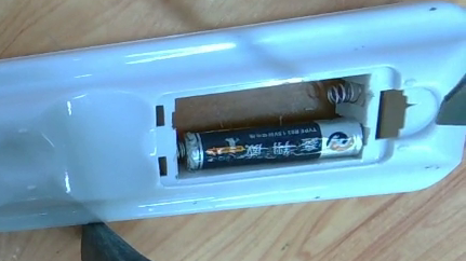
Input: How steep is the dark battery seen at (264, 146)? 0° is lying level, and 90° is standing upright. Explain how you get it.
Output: Ends: right (363, 136); left (179, 155)
Axis, left to right (right, down, forward): x=0.95, y=-0.09, z=0.30
Up: x=0.33, y=0.26, z=-0.91
Result: 1 degree.
